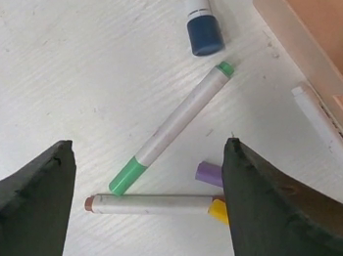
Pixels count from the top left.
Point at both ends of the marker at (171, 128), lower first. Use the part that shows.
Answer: (113, 193) and (229, 64)
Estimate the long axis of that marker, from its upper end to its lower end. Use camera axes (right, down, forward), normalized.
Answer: x=-0.66, y=0.73, z=0.16
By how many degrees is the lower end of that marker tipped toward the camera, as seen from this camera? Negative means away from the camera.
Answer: -10
